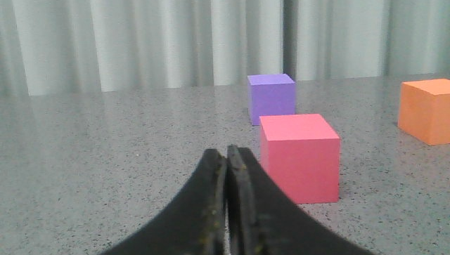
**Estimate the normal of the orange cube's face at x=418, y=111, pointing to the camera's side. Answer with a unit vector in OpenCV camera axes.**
(-0.99, 0.11, -0.11)

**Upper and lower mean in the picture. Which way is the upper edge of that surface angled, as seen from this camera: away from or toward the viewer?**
toward

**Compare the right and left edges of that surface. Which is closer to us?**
right

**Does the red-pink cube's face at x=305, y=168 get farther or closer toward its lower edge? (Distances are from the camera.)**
farther

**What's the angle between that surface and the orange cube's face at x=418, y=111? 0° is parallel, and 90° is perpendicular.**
80°

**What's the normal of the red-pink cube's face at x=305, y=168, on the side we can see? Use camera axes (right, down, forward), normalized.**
(-0.02, 0.38, -0.92)

